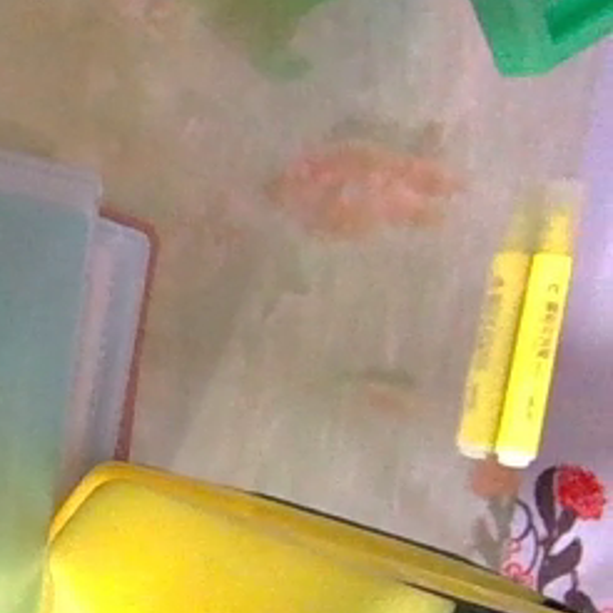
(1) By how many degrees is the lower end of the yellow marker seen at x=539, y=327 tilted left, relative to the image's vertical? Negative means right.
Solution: 11
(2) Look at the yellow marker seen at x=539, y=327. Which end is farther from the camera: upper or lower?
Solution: the upper end
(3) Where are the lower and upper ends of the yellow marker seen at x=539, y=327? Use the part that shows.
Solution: x=512, y=467 and x=568, y=182
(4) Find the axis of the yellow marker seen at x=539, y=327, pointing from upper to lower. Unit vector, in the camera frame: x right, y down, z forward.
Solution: (-0.19, 0.96, -0.22)
